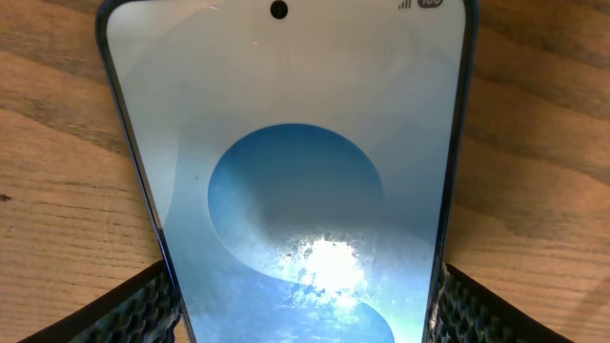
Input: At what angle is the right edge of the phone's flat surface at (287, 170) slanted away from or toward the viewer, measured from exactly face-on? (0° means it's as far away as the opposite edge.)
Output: 4 deg toward
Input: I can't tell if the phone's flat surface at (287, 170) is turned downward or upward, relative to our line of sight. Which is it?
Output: down
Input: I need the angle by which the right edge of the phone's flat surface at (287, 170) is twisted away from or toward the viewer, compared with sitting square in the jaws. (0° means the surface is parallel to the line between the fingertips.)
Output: 0 deg
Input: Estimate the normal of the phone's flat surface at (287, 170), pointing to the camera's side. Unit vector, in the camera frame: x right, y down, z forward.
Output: [-0.02, 0.37, -0.93]
